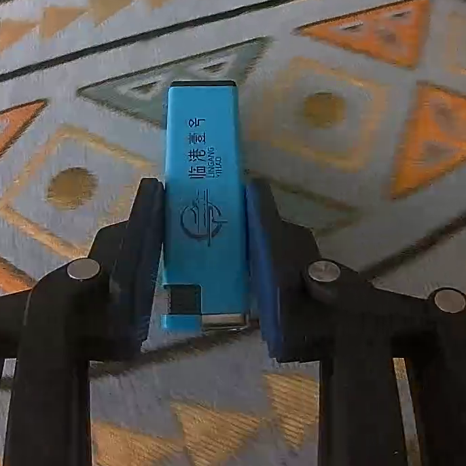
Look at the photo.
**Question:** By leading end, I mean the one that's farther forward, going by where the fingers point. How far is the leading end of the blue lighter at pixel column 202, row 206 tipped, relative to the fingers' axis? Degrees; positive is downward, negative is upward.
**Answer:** -39

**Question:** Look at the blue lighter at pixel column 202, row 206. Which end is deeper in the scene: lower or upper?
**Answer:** the upper end

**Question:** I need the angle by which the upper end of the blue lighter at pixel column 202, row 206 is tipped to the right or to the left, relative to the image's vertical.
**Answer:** 2 deg to the left

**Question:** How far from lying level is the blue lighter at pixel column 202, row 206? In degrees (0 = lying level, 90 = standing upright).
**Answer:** 3 deg

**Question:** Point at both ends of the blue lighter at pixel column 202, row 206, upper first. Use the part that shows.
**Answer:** column 198, row 81 and column 207, row 330

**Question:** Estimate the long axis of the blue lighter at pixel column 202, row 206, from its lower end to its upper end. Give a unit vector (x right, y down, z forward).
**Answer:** [-0.06, -0.96, 0.26]

